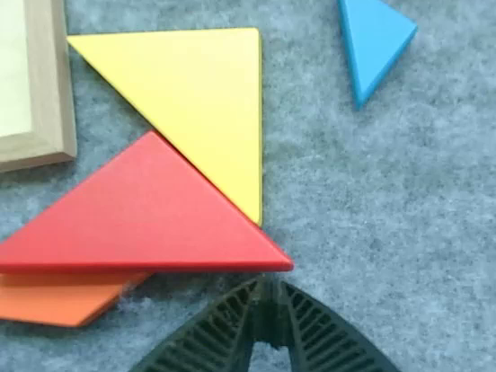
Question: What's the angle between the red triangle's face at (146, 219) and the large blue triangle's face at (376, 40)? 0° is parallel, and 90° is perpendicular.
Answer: 11°.

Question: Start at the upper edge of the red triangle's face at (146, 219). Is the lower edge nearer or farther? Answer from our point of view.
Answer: Nearer.

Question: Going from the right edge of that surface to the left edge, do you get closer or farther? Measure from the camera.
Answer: Farther.

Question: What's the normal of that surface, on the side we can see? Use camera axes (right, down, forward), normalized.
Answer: (-0.15, -0.38, -0.91)

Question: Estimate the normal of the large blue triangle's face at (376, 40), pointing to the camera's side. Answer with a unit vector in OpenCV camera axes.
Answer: (-0.17, -0.20, -0.97)

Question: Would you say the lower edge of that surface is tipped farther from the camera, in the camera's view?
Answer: No.

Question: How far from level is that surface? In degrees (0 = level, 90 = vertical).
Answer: 1°.

